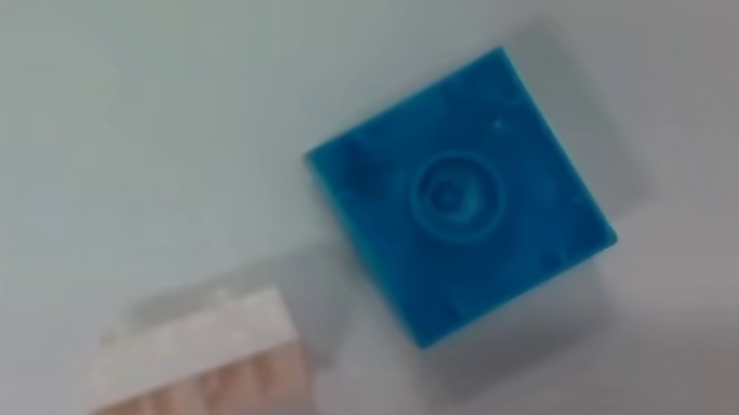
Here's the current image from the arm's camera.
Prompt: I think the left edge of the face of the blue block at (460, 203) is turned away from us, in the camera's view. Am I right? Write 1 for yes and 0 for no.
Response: 0

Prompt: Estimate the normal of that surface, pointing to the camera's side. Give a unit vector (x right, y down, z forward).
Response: [0.18, -0.03, -0.98]

